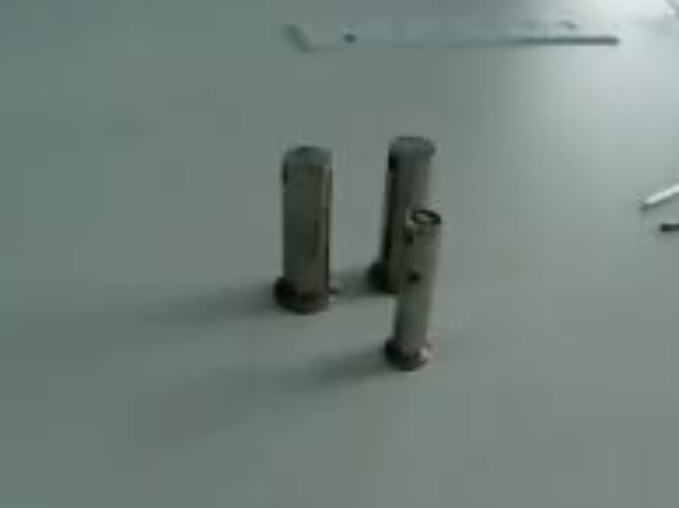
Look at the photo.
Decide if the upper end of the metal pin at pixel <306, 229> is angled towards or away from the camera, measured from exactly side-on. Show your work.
Ends: upper <310, 148>; lower <303, 310>
Axis, lower to upper (right, down, forward): (0.06, -0.83, -0.56)
Result: Towards.
